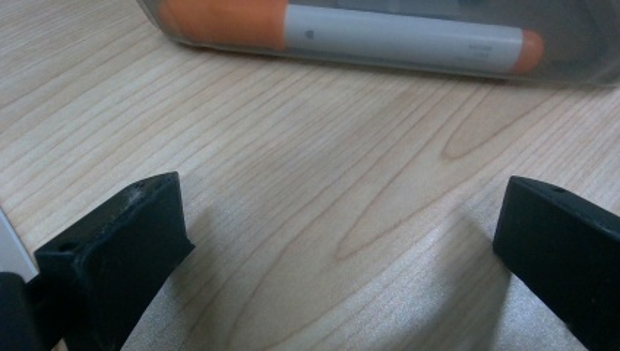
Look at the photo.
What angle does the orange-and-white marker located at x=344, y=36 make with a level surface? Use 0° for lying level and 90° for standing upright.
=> 2 deg
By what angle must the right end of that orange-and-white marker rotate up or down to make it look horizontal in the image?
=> turn it 4 deg up
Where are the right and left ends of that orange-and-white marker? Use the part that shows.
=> x=543, y=52 and x=159, y=24
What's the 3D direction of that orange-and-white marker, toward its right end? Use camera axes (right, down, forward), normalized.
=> [0.99, 0.10, -0.06]
